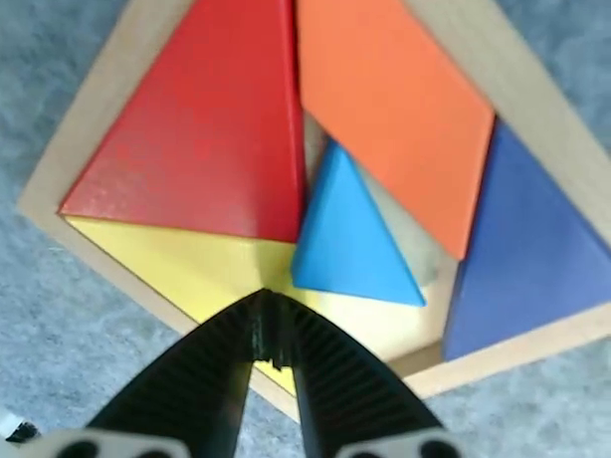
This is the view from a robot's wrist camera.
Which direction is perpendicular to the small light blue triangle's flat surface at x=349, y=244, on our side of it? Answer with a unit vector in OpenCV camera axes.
x=-0.08, y=0.56, z=-0.82
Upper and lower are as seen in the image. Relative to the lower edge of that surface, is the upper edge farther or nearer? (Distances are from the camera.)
nearer
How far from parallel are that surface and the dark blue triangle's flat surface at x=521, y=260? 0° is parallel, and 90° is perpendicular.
9°
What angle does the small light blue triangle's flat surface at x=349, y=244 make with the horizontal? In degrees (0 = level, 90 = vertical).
9°
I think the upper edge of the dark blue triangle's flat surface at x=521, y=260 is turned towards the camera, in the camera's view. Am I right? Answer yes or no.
yes
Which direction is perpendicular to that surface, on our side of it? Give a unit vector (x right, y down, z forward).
x=-0.23, y=0.58, z=-0.78
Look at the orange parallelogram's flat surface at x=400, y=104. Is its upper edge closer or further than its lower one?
closer
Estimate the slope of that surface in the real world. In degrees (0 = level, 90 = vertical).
2°
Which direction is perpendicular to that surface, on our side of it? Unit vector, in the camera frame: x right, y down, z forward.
x=-0.21, y=0.56, z=-0.80
